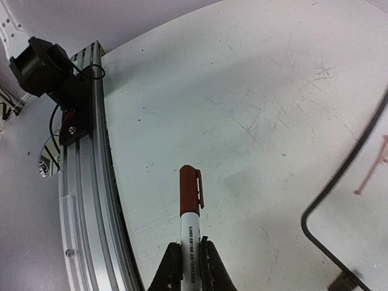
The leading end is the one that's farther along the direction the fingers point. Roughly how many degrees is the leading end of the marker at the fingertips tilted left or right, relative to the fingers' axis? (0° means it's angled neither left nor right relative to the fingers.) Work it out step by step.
Ends: upper column 189, row 165; lower column 191, row 290
Axis, lower to upper (right, down, forward): x=-0.02, y=-0.52, z=0.85
Fingers: x=-0.03, y=-0.45, z=0.89
Result: 0°
